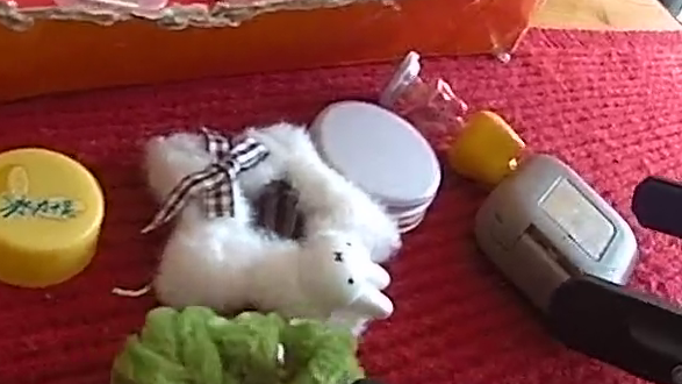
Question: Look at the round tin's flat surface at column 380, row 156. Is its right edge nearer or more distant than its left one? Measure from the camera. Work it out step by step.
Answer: Normal (right, down, forward): (0.40, -0.64, -0.66)
Result: more distant

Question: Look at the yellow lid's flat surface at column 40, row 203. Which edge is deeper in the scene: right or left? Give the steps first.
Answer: Normal (right, down, forward): (0.42, -0.64, -0.64)
Result: right

